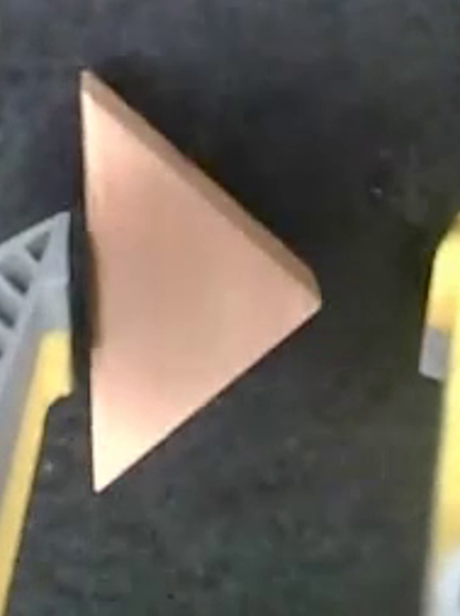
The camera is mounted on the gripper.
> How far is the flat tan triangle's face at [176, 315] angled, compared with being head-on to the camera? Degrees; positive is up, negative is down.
-28
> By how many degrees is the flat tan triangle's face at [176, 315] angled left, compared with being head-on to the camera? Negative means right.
5
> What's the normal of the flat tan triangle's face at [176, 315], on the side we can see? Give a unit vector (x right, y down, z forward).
x=-0.04, y=0.47, z=-0.88
